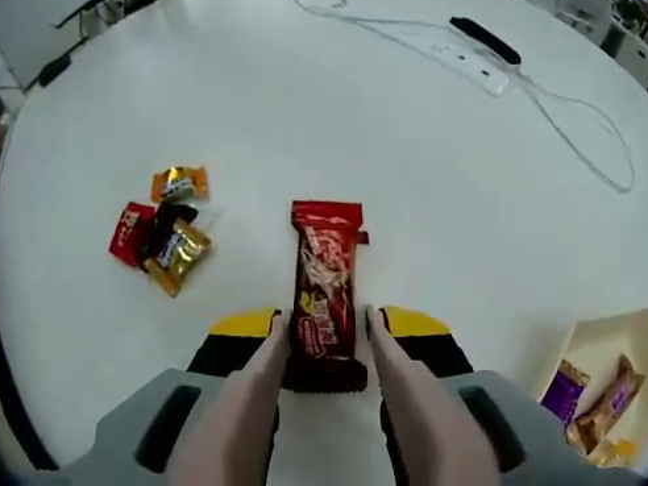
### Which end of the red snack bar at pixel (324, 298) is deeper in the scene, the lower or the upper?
the upper end

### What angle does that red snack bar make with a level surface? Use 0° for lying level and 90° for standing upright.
1°

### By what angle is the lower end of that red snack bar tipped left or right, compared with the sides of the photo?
left by 2°

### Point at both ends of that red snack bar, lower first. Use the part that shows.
(320, 392) and (328, 202)

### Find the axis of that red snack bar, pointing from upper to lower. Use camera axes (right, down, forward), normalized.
(-0.04, 0.92, -0.38)

